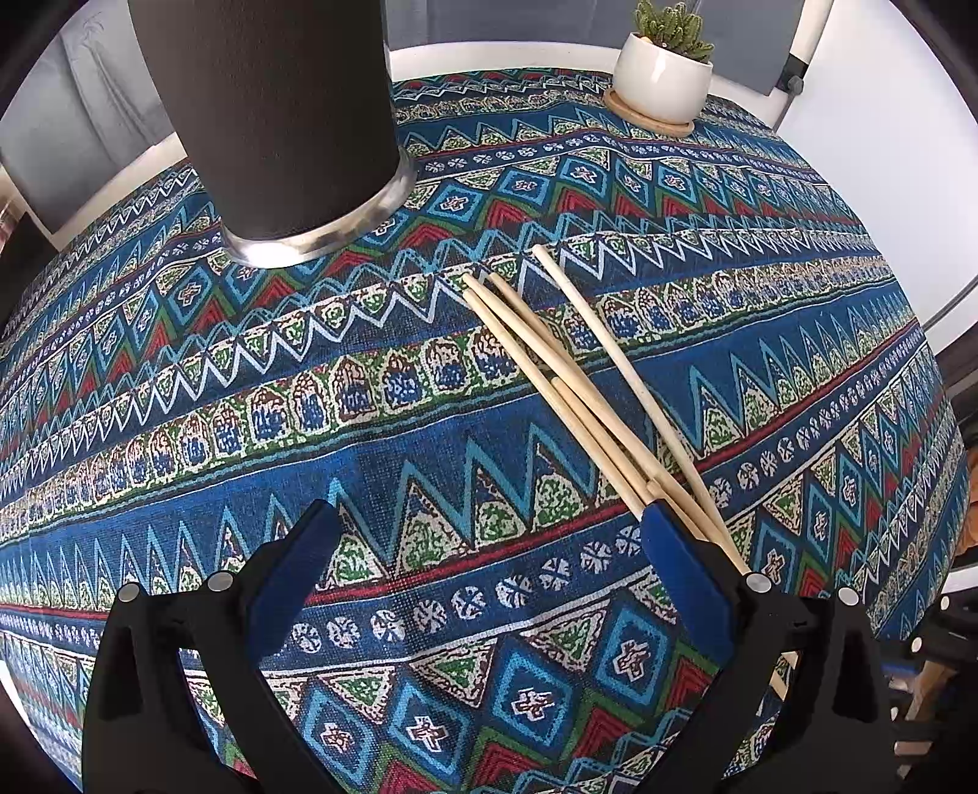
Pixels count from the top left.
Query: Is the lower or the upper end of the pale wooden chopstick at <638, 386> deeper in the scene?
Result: The upper end.
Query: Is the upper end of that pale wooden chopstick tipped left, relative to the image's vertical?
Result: Yep.
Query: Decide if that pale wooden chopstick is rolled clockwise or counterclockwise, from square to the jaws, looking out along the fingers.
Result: Counterclockwise.
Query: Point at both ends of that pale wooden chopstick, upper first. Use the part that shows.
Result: <534, 245> and <724, 537>
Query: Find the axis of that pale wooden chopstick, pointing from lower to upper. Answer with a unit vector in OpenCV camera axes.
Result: (-0.46, -0.83, 0.31)
